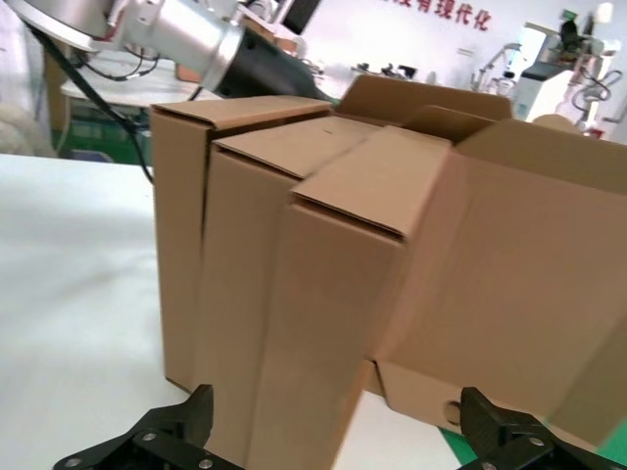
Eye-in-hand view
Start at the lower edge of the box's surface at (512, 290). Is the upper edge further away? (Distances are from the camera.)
No.

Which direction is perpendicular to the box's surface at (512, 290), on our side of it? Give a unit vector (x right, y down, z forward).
(-0.37, 0.30, -0.88)

